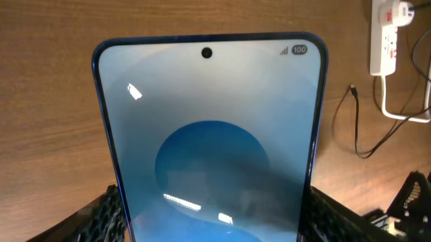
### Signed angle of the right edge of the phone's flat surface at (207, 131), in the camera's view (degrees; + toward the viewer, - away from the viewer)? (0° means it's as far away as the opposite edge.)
4

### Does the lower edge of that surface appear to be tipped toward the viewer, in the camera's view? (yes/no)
no

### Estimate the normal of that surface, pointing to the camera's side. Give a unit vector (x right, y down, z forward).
[-0.04, 0.34, -0.94]

